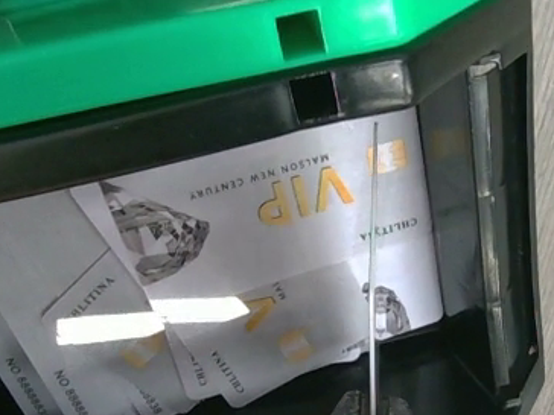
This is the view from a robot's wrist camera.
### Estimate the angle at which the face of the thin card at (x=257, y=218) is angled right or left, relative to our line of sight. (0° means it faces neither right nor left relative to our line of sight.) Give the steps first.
Normal (right, down, forward): [0.16, 0.39, -0.91]
Result: 9 degrees right

